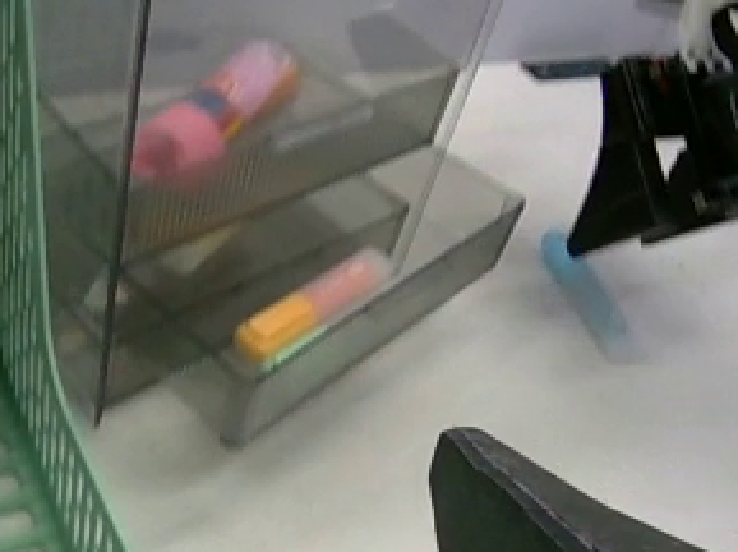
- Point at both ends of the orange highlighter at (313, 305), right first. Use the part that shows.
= (388, 258) and (239, 352)
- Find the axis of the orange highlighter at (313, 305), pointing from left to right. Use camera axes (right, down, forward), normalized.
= x=0.58, y=-0.37, z=0.72
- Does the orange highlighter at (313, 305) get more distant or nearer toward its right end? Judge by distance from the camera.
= More distant.
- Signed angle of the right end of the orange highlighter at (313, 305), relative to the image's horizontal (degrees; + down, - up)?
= -32
